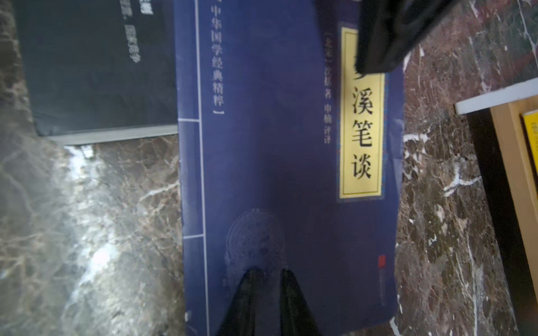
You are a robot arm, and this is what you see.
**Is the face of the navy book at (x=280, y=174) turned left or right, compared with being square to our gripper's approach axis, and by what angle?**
19° right

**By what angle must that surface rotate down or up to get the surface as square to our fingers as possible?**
turn it 25° down

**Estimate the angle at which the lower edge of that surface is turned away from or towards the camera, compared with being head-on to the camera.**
2° away from the camera

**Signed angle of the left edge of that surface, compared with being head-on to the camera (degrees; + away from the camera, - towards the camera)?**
-23

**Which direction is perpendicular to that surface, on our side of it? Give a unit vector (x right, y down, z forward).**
[0.32, 0.00, -0.95]

